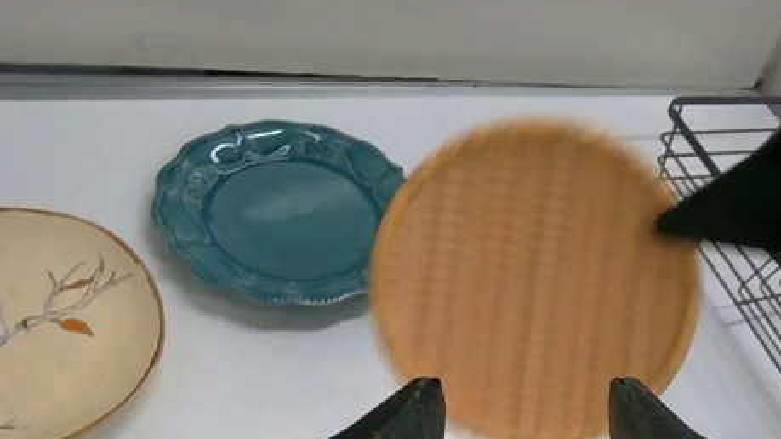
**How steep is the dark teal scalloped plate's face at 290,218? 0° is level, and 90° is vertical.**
2°.

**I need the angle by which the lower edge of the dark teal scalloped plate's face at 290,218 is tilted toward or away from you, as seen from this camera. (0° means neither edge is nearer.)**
42° toward.

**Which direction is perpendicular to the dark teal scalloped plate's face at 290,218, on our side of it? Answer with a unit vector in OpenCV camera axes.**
(0.15, -0.67, -0.72)

